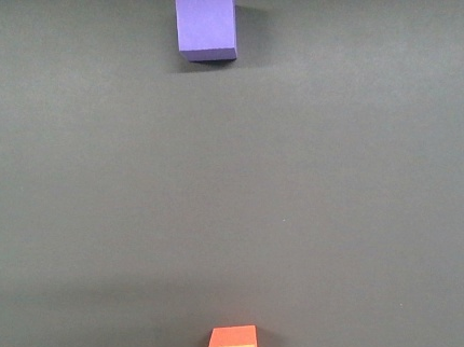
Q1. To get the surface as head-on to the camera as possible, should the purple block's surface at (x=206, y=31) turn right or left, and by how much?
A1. turn it right by 3°

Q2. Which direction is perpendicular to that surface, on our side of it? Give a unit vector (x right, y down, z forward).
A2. [0.01, 0.14, -0.99]

